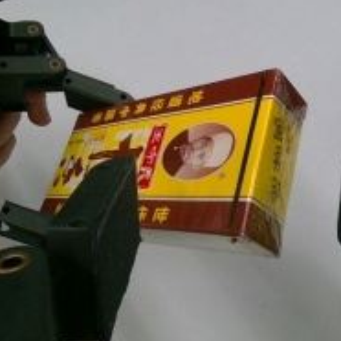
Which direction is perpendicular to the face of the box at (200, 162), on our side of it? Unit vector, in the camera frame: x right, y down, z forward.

x=-0.65, y=-0.39, z=-0.65

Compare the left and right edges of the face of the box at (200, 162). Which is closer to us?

Right

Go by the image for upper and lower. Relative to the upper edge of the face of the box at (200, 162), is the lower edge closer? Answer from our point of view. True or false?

True

